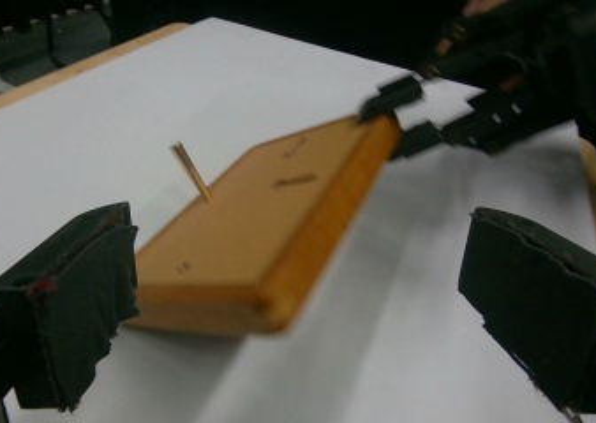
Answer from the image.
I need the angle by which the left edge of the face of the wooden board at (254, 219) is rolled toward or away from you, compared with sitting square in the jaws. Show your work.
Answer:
Normal (right, down, forward): [-0.41, -0.80, -0.43]
Line between the fingertips: [1.00, 0.00, 0.09]
Result: 26° away.
